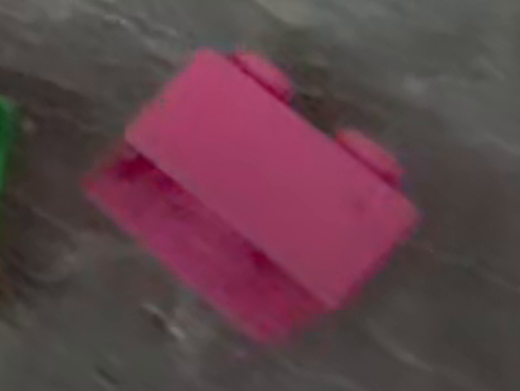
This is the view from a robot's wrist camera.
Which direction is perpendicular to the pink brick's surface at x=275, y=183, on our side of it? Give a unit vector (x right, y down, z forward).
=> x=0.28, y=-0.26, z=-0.92
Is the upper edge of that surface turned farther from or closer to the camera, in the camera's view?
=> farther from the camera
